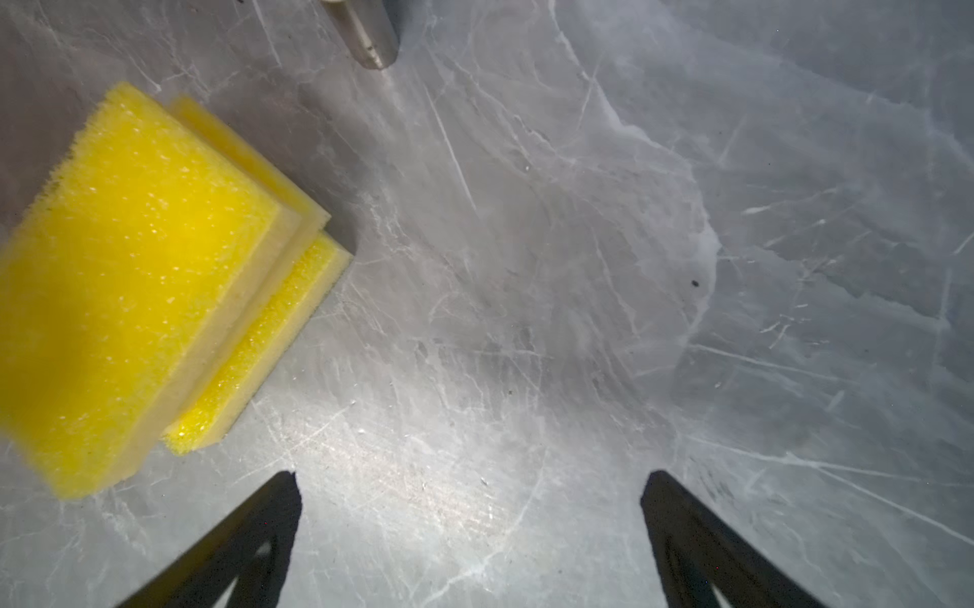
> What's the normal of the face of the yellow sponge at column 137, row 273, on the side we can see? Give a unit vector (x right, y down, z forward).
x=-0.03, y=0.01, z=-1.00
